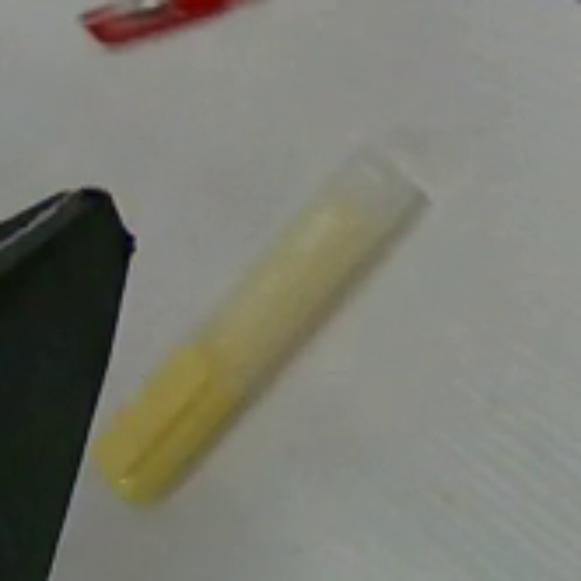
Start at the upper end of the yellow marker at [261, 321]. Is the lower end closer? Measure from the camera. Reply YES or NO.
NO
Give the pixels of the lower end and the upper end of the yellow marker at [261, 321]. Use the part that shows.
[113, 485] and [399, 167]
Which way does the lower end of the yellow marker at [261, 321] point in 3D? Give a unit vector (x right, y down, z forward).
[-0.66, 0.74, 0.14]
